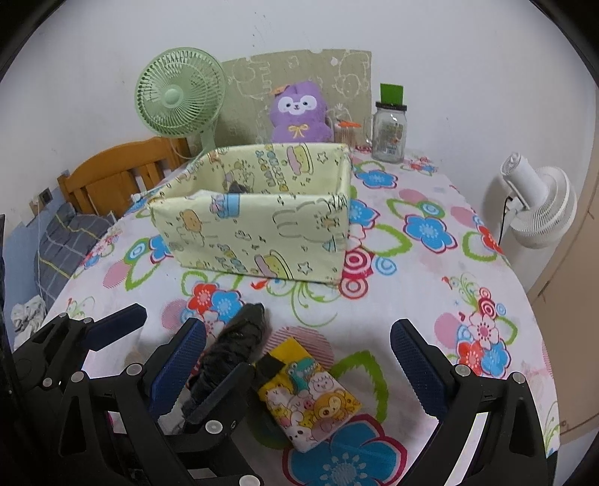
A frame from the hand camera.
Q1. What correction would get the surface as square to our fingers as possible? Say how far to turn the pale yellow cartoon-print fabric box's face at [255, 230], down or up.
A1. Turn it up by 30°.

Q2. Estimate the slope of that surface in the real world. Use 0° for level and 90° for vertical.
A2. 89°.

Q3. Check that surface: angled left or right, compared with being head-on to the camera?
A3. Left.

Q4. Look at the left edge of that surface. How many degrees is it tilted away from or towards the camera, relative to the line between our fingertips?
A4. Away by 9°.

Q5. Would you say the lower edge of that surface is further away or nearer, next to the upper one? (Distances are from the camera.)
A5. Further away.

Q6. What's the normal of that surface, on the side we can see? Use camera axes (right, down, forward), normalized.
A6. [-0.15, 0.65, -0.74]

